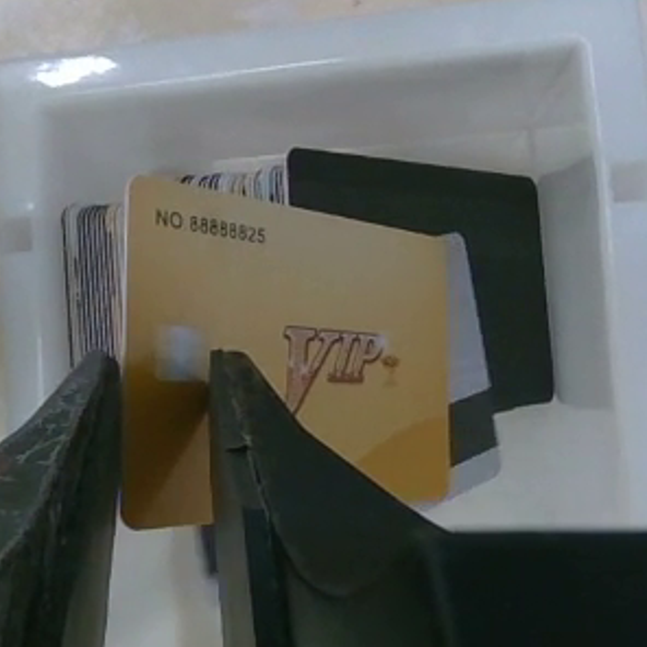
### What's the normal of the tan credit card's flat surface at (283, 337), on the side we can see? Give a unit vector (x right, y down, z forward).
(0.68, 0.00, -0.74)

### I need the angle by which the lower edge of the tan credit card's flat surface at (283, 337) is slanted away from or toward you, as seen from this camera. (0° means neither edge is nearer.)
1 degree away from me

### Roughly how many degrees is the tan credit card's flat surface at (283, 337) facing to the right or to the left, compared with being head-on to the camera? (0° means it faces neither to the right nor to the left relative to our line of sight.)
40 degrees to the right

